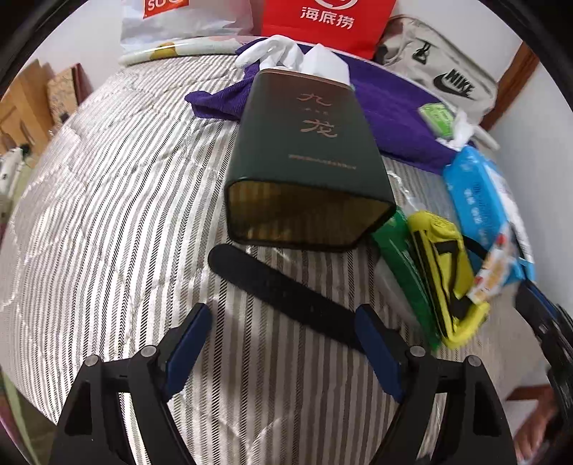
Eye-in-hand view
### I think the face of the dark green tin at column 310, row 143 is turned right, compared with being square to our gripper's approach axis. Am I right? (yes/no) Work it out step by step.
Normal (right, down, forward): [0.16, -0.44, -0.89]
Fingers: [-0.03, -0.20, 0.98]
Result: yes

